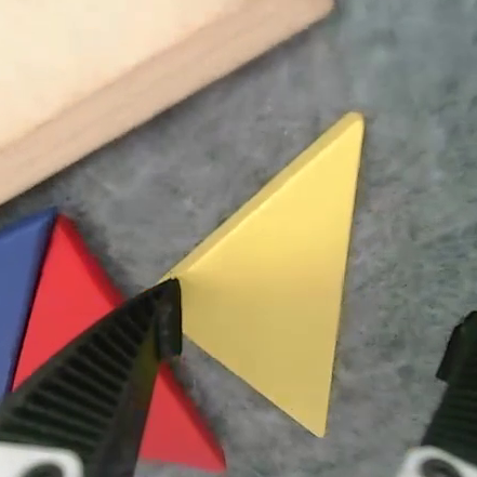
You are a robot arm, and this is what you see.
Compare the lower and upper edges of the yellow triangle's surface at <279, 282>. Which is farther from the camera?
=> lower
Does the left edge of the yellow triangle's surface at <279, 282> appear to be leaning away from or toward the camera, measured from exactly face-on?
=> toward
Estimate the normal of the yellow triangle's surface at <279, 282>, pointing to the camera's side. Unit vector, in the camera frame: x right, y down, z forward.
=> x=0.14, y=0.46, z=-0.87
